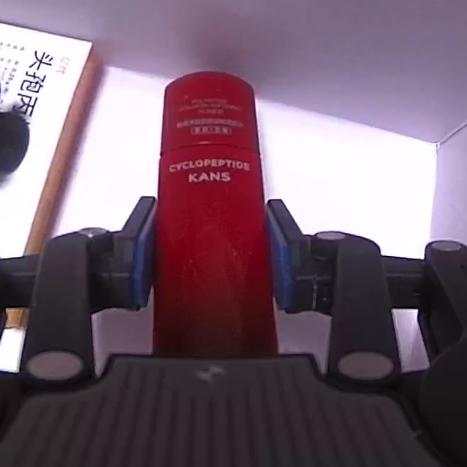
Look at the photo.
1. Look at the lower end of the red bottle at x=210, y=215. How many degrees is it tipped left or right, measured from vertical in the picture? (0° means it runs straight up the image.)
Right by 4 degrees
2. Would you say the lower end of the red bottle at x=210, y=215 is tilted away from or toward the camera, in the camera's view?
Toward
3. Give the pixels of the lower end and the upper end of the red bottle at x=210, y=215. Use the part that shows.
x=220, y=357 and x=201, y=72
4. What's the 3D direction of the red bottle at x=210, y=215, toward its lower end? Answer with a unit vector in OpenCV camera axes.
[0.08, 0.87, -0.49]
